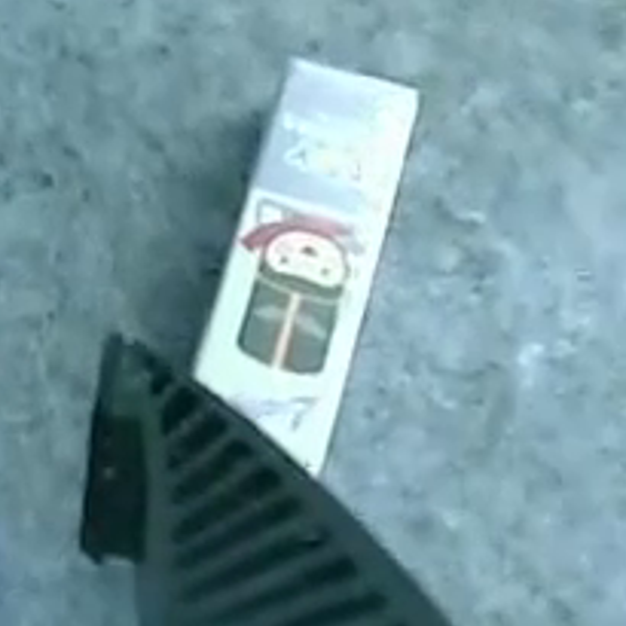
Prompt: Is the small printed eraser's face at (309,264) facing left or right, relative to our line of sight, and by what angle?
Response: Right by 11°

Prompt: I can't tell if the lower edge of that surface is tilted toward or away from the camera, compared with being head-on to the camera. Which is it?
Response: Toward

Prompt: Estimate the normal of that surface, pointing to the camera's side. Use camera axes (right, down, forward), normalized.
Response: (0.18, -0.22, -0.96)

